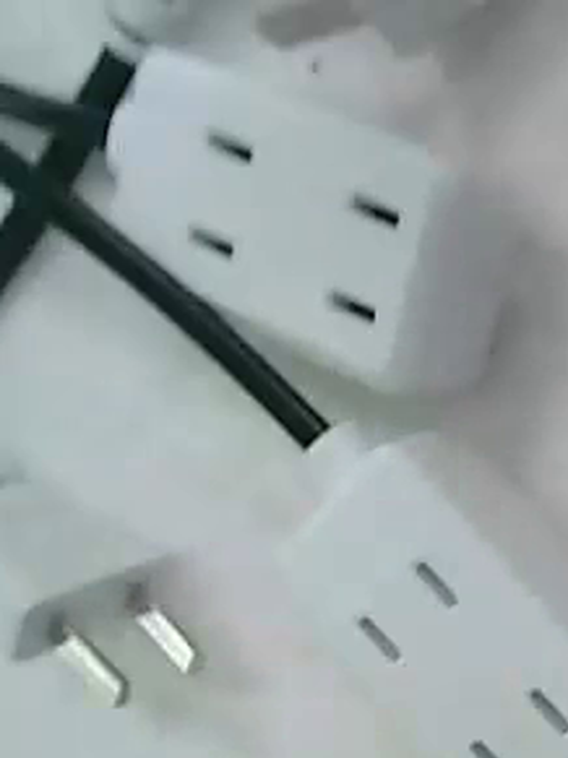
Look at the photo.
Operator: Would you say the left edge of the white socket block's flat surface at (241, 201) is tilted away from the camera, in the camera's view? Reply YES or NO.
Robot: YES
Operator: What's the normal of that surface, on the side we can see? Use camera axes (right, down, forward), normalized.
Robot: (-0.62, 0.07, -0.78)
